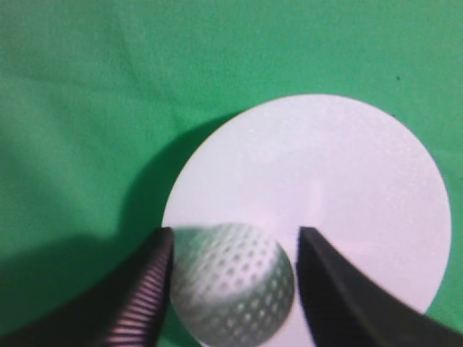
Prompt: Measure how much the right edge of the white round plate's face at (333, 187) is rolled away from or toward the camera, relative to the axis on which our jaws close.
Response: 1° away

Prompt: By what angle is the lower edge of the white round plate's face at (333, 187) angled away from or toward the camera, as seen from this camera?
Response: 11° away

